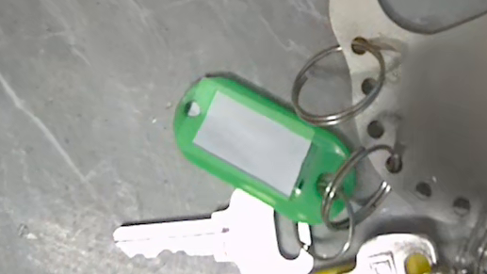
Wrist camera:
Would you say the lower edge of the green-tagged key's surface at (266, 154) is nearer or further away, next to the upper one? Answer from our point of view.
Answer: Further away
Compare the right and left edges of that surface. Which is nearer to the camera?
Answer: The right edge
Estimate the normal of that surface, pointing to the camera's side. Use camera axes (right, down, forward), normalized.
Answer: (-0.18, 0.13, -0.97)
